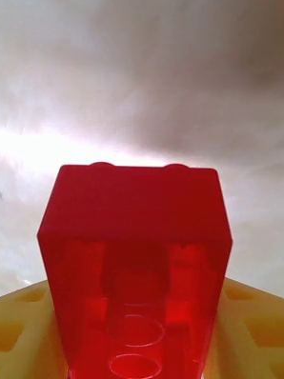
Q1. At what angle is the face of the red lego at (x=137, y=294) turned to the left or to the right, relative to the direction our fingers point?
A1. to the left by 4 deg

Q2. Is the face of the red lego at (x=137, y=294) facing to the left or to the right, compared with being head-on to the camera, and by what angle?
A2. to the left by 6 deg

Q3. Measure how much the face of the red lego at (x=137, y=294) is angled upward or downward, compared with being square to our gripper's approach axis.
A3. downward by 6 deg

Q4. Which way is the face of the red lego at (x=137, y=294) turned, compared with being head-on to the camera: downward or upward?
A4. downward

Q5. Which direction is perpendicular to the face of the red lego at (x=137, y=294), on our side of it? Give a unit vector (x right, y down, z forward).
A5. x=-0.05, y=0.61, z=-0.79

